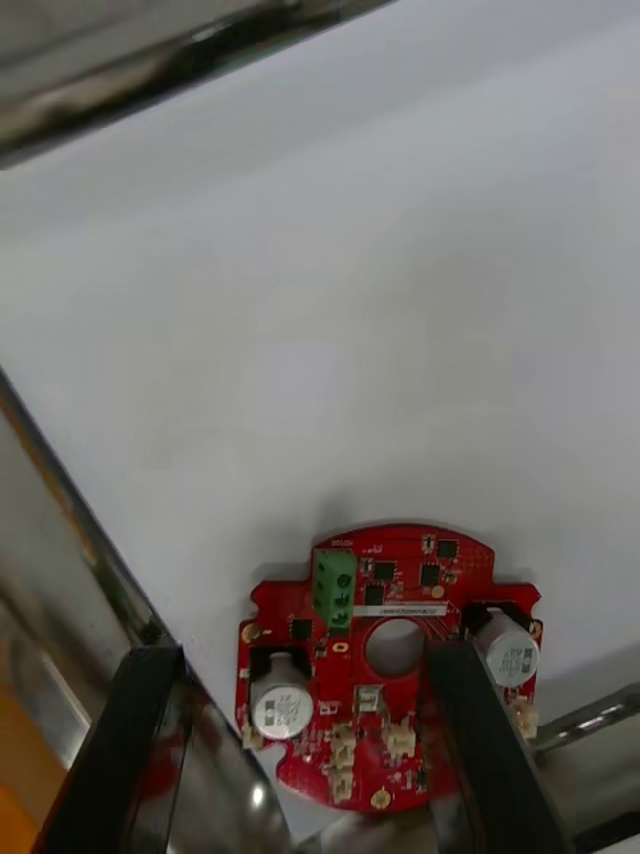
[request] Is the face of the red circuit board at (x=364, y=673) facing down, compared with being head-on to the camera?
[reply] yes
